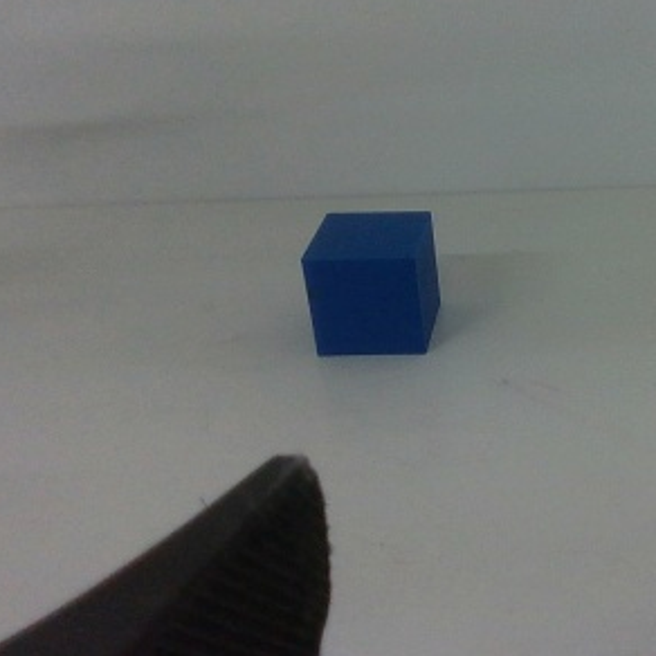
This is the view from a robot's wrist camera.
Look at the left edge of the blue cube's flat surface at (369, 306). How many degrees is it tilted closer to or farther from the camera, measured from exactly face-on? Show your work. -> Normal (right, down, forward): (-0.23, 0.52, -0.82)
Result: 13° farther
